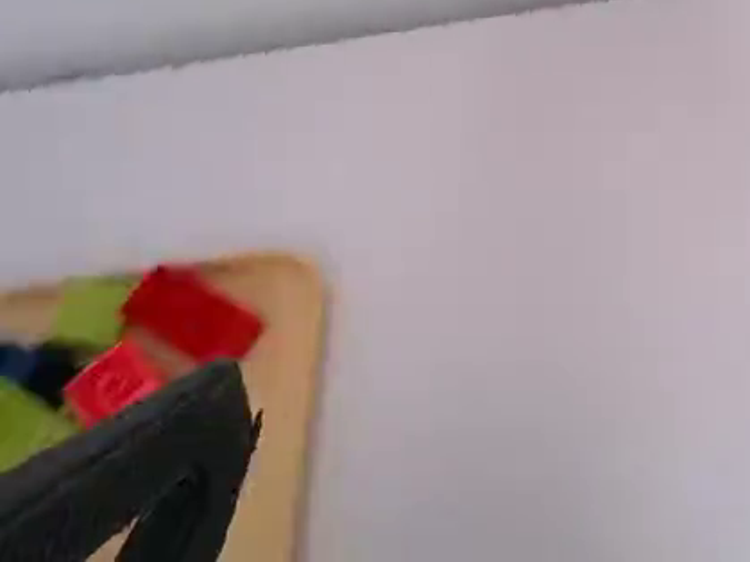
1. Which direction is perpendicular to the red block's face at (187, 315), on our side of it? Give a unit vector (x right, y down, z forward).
x=-0.26, y=-0.35, z=-0.90
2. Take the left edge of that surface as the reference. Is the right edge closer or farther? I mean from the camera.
closer
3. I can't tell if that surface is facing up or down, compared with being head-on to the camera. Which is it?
up
